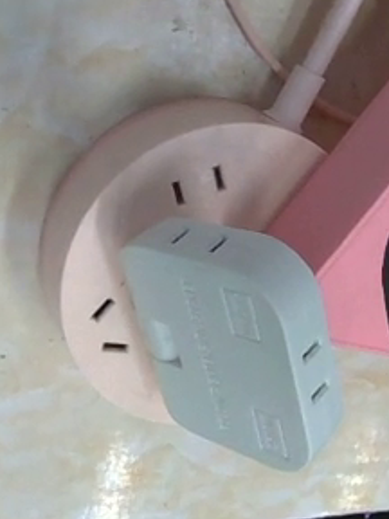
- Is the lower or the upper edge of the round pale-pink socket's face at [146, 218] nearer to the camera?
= the upper edge
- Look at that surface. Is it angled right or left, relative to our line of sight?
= right
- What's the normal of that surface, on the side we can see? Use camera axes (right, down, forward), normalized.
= (0.37, 0.41, -0.83)
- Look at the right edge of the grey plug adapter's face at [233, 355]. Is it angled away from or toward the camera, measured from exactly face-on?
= toward the camera
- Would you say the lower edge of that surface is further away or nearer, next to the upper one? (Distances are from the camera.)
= further away
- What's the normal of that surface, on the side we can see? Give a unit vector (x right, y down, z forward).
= (-0.62, 0.50, -0.60)
